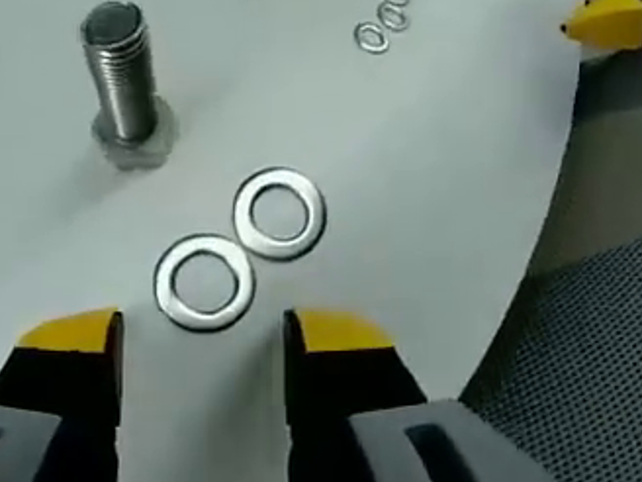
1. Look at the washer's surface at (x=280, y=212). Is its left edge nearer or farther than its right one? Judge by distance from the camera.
nearer
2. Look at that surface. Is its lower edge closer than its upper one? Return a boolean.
true
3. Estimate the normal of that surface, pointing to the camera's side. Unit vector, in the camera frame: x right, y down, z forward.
(0.30, -0.21, -0.93)
